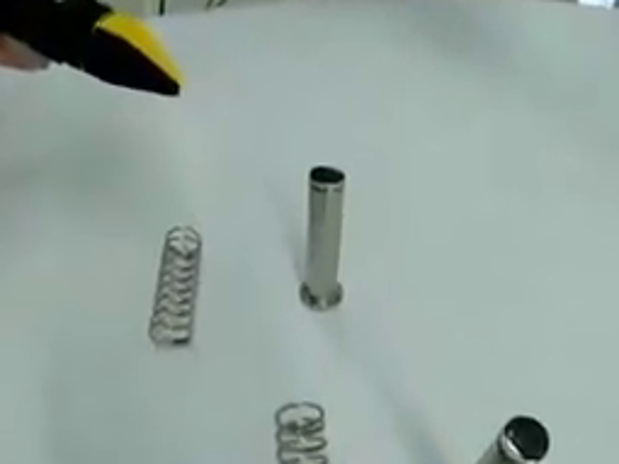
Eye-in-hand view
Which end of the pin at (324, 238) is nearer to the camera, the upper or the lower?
Upper.

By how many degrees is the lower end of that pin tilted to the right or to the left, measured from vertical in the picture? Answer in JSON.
{"direction": "left", "degrees": 3}

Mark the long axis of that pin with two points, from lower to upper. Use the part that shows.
(320, 309) and (327, 166)

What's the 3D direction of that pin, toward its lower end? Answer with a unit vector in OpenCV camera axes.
x=-0.02, y=0.74, z=0.68

